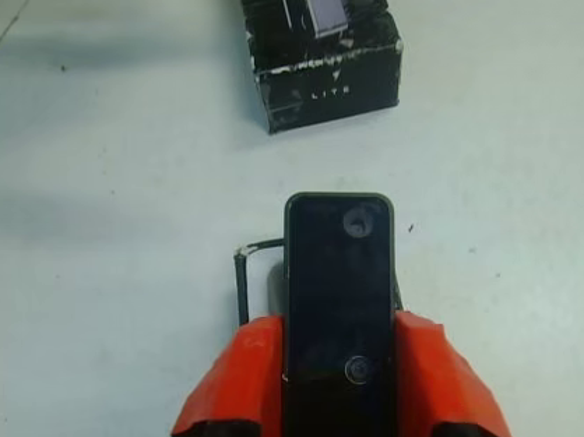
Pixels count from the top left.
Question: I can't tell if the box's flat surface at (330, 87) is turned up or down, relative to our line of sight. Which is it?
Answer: Down

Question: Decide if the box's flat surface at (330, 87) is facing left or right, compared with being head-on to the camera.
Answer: Right

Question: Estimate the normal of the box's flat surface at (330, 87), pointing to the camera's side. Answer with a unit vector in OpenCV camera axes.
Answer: x=0.14, y=0.75, z=-0.65

